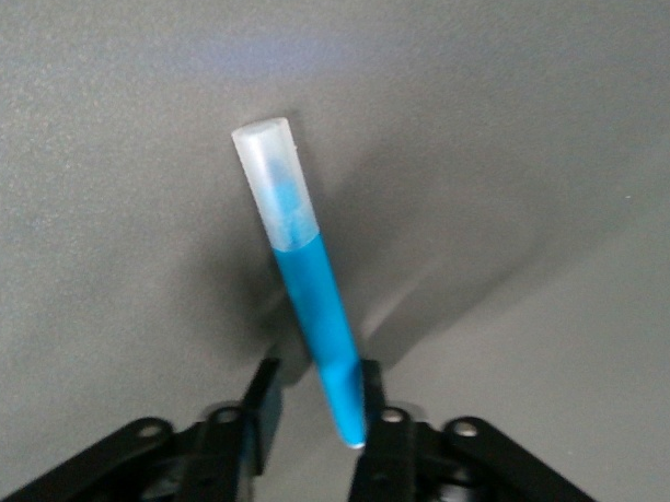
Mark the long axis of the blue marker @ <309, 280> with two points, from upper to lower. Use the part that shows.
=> <257, 122> and <364, 445>
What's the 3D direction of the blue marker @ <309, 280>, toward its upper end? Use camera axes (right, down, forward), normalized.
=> (-0.24, -0.84, -0.48)
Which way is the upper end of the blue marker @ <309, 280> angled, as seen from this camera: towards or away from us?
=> Towards.
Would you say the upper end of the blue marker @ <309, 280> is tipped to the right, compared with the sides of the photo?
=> No.
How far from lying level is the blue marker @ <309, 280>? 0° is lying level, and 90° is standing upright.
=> 2°.
